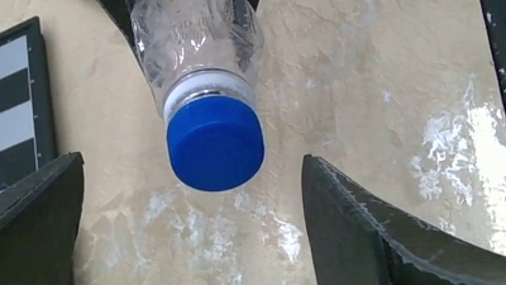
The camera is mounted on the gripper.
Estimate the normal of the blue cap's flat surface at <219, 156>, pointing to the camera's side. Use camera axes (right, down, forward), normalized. [0.12, 0.59, -0.80]
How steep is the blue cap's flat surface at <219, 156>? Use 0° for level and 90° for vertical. 60°.
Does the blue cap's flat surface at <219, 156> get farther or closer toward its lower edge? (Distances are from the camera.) Farther.
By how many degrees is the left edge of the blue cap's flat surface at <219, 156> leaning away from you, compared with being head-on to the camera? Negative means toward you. -4
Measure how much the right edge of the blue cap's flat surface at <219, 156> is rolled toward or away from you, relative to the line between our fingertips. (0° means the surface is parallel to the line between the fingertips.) 3° away.
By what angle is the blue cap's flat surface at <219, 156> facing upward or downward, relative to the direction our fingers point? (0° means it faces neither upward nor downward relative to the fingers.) 18° up.
